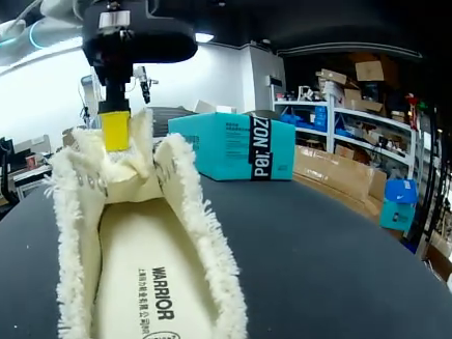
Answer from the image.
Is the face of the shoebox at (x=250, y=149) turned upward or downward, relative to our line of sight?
down

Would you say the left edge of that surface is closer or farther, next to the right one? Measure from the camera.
closer

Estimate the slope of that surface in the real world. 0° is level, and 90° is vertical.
89°

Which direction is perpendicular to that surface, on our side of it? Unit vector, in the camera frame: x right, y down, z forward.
x=0.49, y=0.19, z=-0.85

